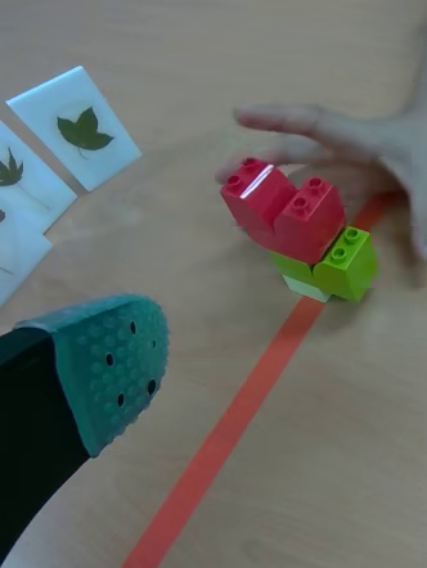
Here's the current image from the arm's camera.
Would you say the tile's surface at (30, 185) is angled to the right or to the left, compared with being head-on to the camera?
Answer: Right.
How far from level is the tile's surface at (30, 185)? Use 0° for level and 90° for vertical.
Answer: 87 degrees.
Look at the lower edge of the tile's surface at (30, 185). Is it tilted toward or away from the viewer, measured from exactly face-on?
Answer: Away.
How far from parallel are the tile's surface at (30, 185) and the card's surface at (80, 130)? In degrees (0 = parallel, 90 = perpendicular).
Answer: 18 degrees.
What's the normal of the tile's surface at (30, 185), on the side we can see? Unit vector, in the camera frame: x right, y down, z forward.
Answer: [0.78, 0.25, -0.57]
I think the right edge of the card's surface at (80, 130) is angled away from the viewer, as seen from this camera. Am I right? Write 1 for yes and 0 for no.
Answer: 1
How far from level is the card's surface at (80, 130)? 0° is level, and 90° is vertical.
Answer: 87 degrees.
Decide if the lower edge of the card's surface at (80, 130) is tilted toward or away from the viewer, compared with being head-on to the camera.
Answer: Away.
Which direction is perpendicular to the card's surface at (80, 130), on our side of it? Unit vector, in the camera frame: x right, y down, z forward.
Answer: [0.59, 0.49, -0.64]
